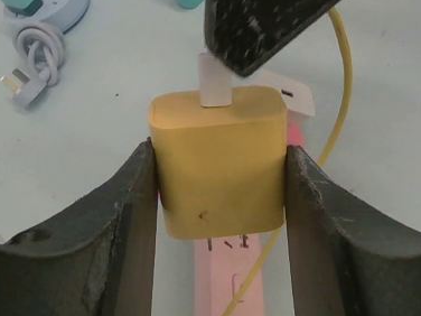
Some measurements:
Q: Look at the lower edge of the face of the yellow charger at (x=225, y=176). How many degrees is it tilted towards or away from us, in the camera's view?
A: 28 degrees away from us
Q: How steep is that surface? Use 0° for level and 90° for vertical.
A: 53 degrees
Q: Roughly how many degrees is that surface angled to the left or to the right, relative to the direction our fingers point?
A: 3 degrees to the right
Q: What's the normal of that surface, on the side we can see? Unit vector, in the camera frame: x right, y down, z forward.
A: [0.00, 0.43, -0.90]
